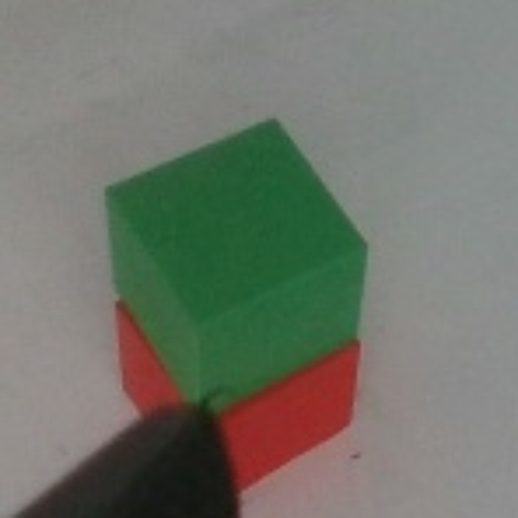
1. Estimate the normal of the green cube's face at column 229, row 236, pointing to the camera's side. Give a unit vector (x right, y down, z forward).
x=0.01, y=-0.56, z=-0.83
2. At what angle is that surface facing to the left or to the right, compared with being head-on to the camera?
0 degrees
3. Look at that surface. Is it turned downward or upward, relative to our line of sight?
upward
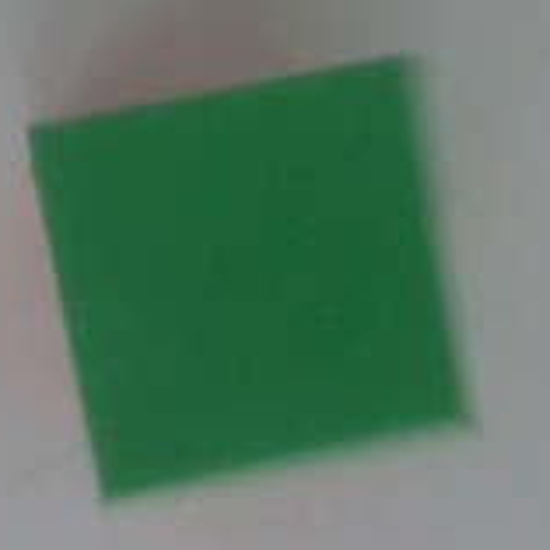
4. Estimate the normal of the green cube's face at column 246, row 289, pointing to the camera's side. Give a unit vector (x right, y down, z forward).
x=0.12, y=0.11, z=-0.99
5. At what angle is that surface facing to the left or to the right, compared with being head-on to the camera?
6 degrees to the right
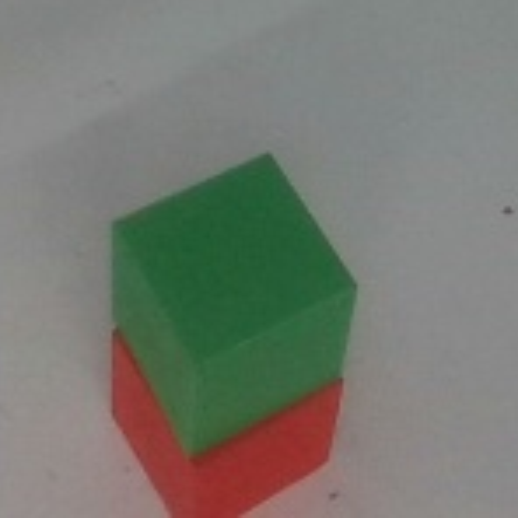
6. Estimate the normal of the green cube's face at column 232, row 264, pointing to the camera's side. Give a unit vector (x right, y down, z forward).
x=0.04, y=-0.55, z=-0.84
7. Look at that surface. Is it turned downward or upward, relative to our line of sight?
upward
